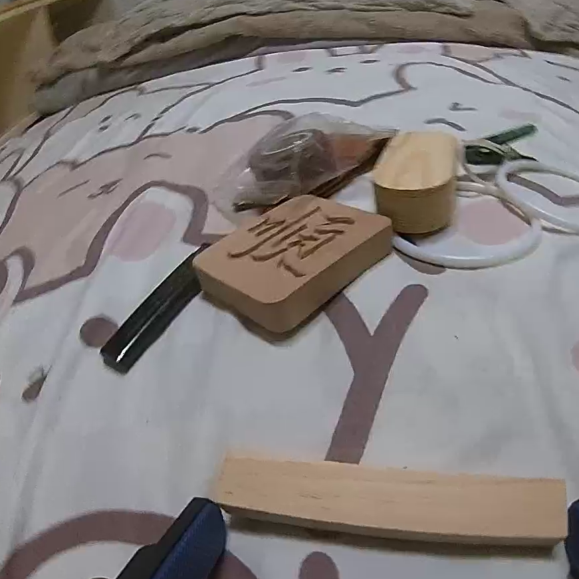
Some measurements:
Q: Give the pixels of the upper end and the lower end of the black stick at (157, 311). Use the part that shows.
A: (209, 257) and (109, 369)
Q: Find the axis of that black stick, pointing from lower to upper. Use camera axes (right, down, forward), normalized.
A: (0.53, -0.64, 0.56)
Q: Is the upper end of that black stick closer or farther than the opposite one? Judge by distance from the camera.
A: farther
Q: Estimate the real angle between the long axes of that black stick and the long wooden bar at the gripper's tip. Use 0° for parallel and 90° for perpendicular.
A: 74 degrees
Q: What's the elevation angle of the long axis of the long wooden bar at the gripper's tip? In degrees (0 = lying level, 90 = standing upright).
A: 2 degrees
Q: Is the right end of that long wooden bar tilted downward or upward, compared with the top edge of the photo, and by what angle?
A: down by 6 degrees
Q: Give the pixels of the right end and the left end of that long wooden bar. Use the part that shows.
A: (566, 517) and (212, 478)
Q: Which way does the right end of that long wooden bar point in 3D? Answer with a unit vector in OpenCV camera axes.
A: (0.93, 0.03, -0.36)
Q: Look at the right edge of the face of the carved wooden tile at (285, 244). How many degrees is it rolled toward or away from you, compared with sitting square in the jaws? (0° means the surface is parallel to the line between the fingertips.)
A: toward by 2 degrees
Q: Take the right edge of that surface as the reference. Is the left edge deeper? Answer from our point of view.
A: yes
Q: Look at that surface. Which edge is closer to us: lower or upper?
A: lower
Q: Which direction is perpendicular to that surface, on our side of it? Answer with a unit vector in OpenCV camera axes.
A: (-0.20, -0.78, -0.59)
